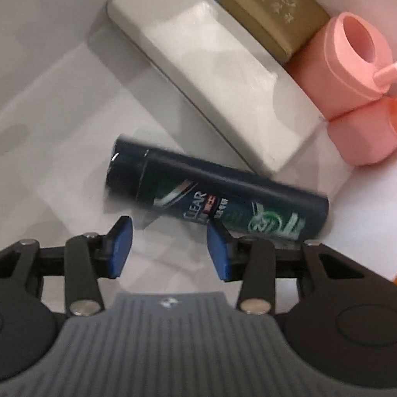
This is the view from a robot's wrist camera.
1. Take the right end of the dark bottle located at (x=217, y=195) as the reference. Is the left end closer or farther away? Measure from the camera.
closer
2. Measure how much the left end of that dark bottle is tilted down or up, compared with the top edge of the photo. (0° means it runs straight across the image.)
15° up
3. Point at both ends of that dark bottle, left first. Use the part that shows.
(x=108, y=165) and (x=325, y=222)
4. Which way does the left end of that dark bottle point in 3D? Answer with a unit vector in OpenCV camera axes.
x=-0.96, y=-0.26, z=-0.14
